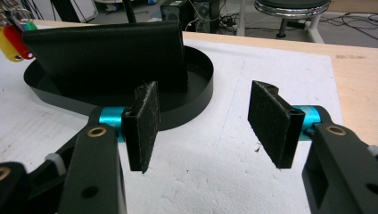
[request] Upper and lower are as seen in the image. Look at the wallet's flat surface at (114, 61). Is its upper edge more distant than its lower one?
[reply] no
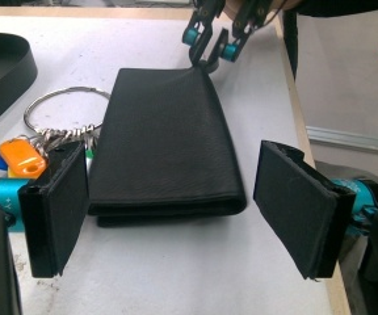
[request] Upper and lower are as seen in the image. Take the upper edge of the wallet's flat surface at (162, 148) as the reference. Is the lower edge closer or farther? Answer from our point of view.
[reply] closer
